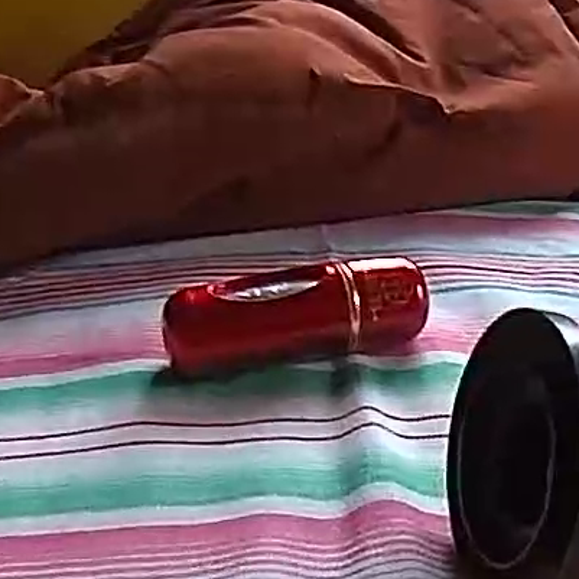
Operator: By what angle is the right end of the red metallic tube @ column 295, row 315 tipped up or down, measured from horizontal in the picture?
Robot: 9° up
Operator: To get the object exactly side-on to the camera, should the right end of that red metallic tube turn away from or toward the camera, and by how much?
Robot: turn it 13° toward the camera
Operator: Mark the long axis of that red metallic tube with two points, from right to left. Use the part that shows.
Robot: column 428, row 297 and column 162, row 339
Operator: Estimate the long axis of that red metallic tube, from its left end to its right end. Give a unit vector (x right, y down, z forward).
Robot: [0.97, -0.13, 0.21]
